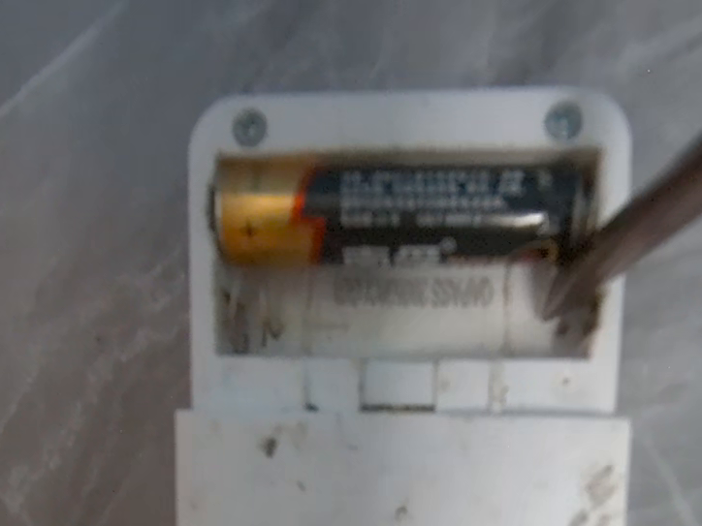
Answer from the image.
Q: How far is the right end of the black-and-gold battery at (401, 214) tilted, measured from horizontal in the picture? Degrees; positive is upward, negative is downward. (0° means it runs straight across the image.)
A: 1
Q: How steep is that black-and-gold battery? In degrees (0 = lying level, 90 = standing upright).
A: 17°
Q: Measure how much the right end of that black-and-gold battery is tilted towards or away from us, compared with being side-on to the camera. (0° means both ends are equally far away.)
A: 4° towards
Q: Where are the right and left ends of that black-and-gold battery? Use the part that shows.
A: (592, 211) and (213, 217)
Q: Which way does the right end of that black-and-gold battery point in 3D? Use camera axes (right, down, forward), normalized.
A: [0.99, -0.02, -0.13]
